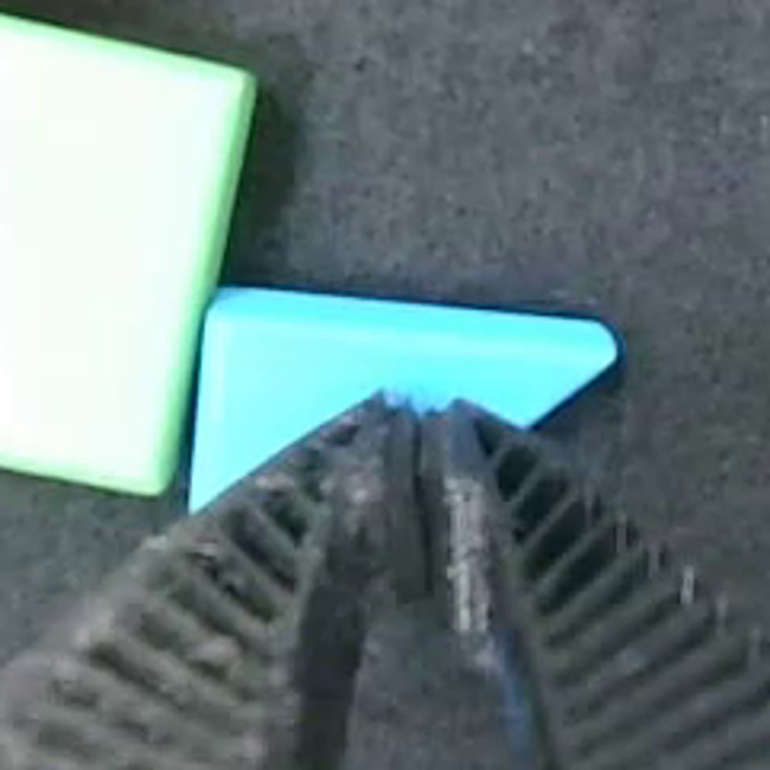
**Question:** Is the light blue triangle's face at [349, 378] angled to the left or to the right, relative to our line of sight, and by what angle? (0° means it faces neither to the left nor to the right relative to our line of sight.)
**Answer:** to the left by 2 degrees

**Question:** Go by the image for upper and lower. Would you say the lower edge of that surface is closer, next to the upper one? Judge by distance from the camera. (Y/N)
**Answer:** N

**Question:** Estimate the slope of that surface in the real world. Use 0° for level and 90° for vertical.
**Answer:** 5 degrees

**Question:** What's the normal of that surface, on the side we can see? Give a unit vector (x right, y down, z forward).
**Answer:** [-0.01, 0.25, -0.97]

